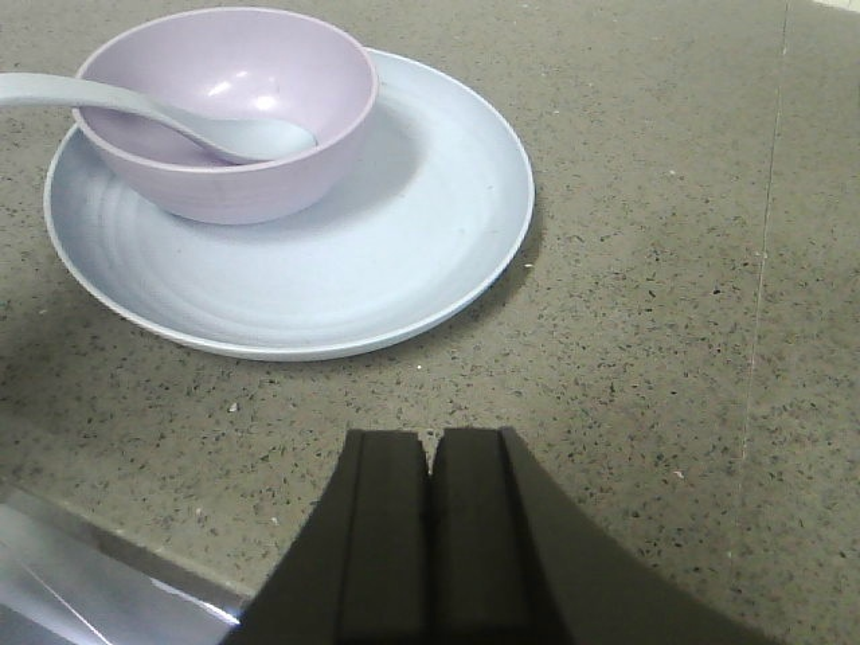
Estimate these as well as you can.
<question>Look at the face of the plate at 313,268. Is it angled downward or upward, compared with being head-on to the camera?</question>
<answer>up</answer>
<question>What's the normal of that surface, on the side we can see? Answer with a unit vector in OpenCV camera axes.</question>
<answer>[0.10, -0.62, -0.78]</answer>
